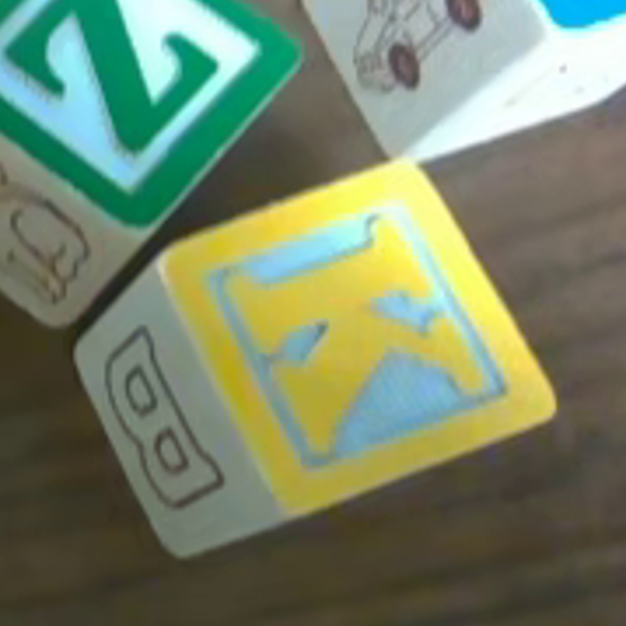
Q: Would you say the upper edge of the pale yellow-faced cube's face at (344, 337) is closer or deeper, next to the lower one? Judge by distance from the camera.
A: Deeper.
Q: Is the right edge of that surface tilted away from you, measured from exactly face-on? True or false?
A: True.
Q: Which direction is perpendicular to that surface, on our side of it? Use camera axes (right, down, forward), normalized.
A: [0.41, -0.33, -0.85]
